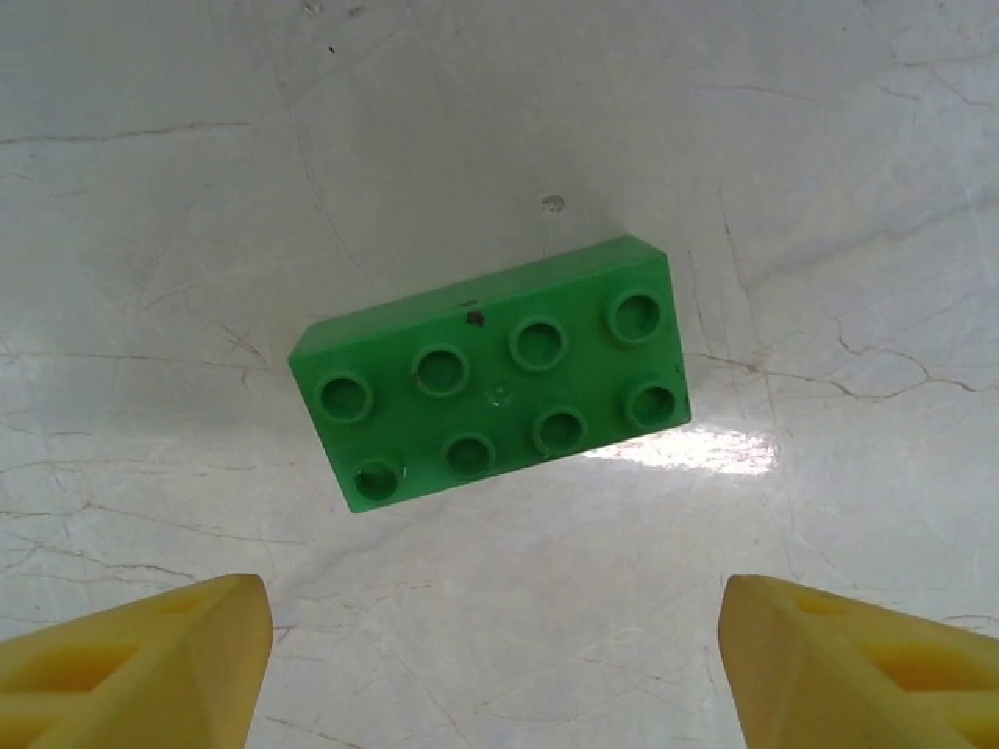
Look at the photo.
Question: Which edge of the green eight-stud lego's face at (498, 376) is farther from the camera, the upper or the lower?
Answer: Lower

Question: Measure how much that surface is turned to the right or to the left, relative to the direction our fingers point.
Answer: 5° right

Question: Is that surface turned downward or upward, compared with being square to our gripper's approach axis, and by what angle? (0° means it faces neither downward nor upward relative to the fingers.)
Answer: 7° up

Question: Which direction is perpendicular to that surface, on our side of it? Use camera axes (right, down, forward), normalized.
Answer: x=0.10, y=0.32, z=-0.94

